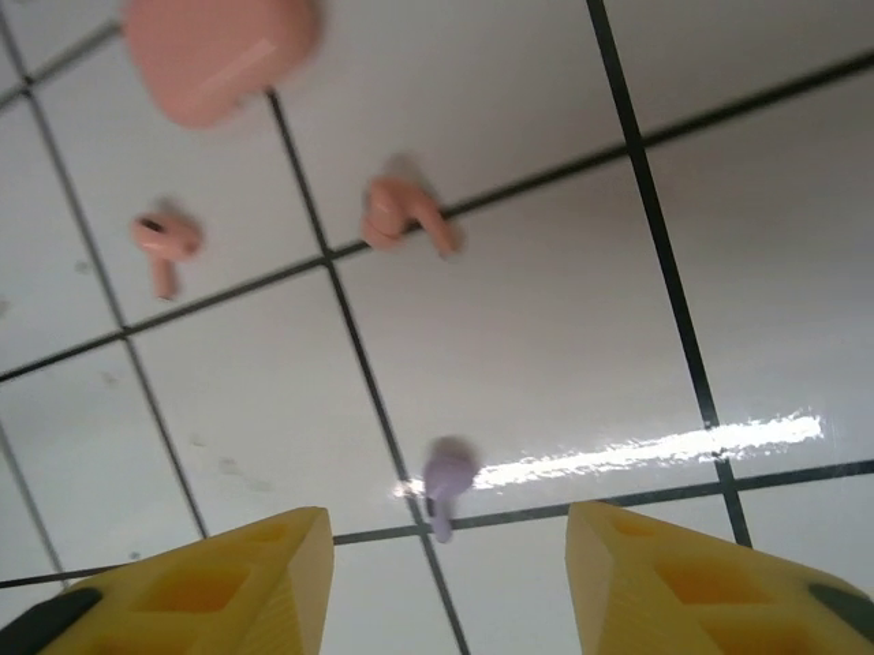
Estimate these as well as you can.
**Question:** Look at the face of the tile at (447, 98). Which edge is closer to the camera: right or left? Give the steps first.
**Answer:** Normal (right, down, forward): [-0.31, 0.20, -0.93]
Result: Right

